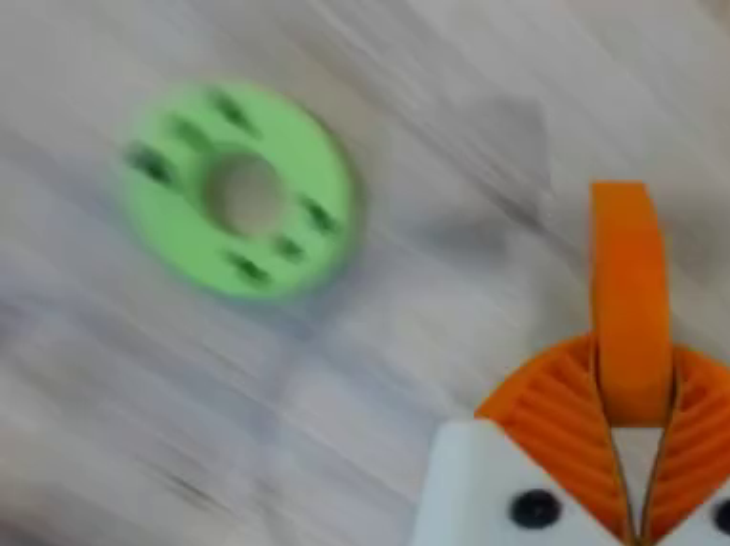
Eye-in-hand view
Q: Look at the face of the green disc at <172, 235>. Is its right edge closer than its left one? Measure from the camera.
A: Yes
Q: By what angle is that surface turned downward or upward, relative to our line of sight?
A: Down by 5 deg
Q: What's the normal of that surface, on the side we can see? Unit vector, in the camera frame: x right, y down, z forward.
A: (-0.13, 0.12, -0.98)
